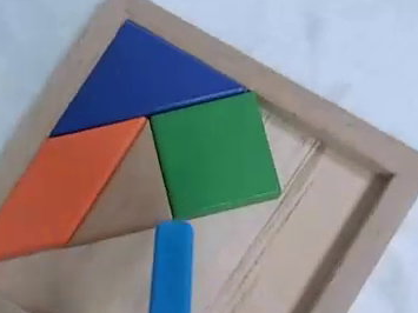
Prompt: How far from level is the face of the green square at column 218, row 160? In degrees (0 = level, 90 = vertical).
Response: 2°.

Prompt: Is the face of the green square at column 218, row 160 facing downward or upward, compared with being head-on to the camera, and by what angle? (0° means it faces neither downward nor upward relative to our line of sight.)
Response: Up by 16°.

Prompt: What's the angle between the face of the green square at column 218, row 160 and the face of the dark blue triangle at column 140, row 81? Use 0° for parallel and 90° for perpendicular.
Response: 3°.

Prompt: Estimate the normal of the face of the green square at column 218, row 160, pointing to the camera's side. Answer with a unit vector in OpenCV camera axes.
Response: x=-0.01, y=-0.29, z=-0.96

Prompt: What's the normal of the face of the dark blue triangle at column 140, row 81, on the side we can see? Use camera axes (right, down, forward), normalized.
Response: x=-0.03, y=-0.33, z=-0.94

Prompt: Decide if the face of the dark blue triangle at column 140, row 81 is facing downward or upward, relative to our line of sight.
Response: Up.

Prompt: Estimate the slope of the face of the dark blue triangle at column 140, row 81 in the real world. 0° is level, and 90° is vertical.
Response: 2°.

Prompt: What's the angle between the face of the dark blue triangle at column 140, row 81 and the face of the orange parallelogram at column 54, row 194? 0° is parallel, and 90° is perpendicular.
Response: 2°.

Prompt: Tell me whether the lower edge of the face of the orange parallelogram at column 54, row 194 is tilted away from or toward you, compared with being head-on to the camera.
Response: Toward.

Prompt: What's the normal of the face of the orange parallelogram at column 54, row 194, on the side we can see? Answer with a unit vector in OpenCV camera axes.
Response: x=-0.01, y=-0.30, z=-0.95

